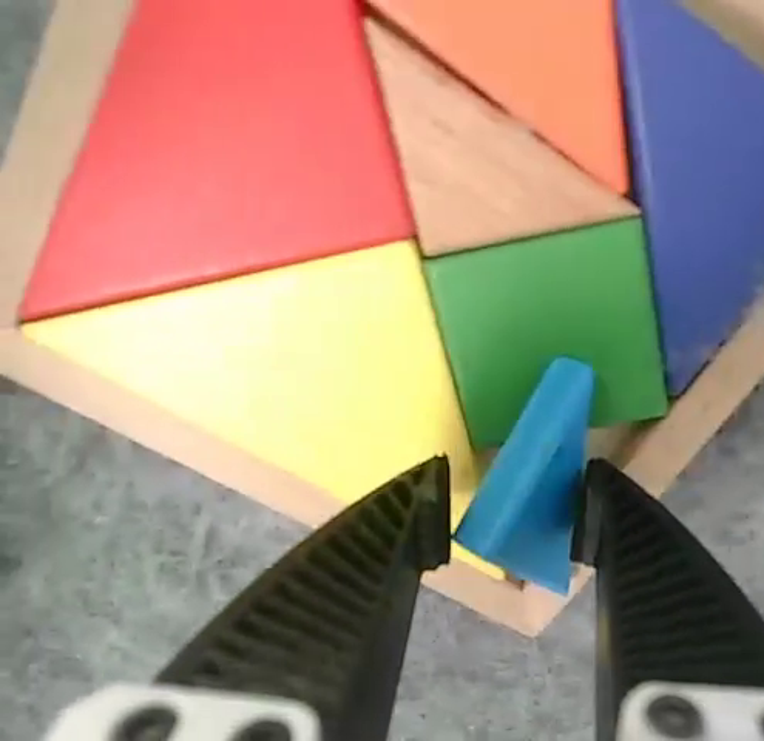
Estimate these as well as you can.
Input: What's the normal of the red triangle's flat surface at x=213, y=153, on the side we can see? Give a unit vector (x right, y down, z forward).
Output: x=-0.20, y=0.33, z=-0.92
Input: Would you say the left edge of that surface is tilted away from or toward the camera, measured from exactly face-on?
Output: Away
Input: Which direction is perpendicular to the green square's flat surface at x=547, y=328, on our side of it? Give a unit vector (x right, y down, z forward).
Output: x=-0.19, y=0.35, z=-0.92
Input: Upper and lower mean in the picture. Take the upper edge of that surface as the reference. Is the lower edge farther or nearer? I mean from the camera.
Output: Farther
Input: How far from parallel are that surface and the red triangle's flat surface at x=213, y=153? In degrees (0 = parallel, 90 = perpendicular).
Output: 1°
